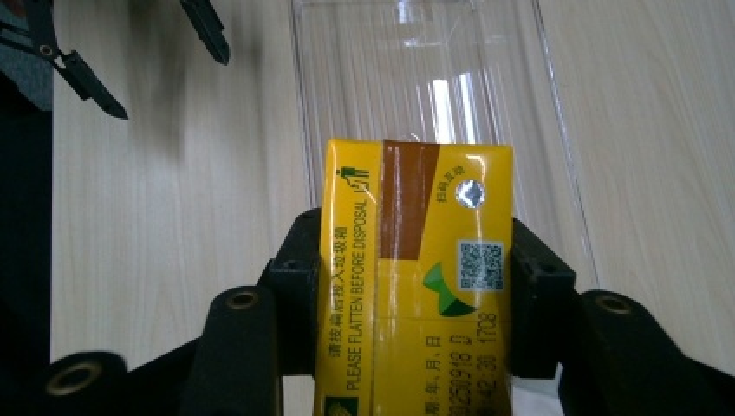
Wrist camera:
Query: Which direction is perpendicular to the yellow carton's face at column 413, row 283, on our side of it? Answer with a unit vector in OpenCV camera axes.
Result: (-0.01, -0.11, -0.99)
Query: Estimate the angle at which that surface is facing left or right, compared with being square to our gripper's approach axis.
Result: Left by 1 deg
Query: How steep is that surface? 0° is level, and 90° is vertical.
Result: 7 deg
